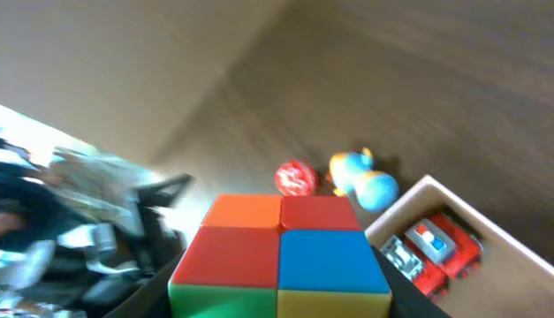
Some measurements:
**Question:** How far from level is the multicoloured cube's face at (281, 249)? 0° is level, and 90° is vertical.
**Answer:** 53 deg.

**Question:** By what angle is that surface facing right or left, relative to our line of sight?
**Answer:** 6 deg right.

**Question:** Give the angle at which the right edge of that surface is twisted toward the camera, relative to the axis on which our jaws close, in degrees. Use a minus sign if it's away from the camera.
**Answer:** -3

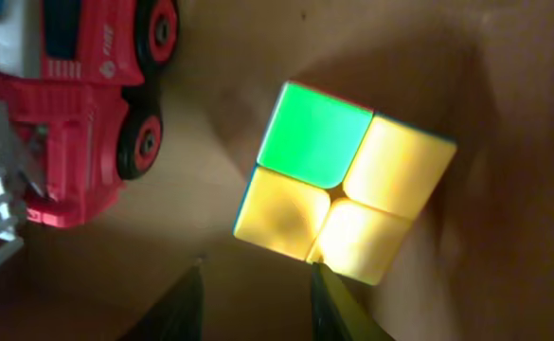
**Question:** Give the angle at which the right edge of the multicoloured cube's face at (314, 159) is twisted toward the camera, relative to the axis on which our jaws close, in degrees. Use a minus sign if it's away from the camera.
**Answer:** 6

